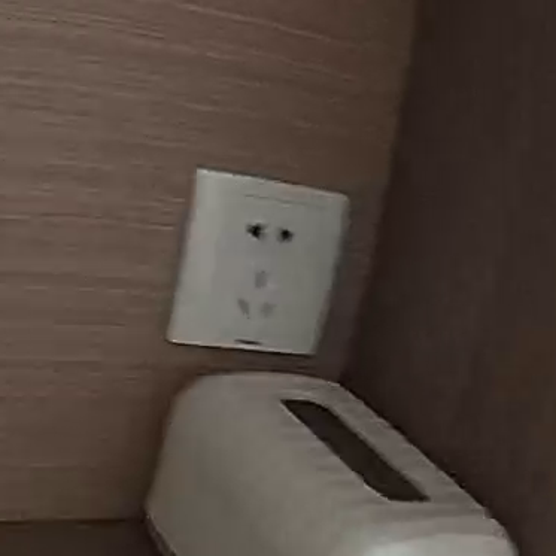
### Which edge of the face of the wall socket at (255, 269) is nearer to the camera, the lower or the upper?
Upper.

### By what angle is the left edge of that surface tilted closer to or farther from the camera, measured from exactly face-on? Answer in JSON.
{"direction": "closer", "degrees": 29}

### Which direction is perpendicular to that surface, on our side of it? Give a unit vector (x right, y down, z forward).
[0.49, 0.28, -0.83]

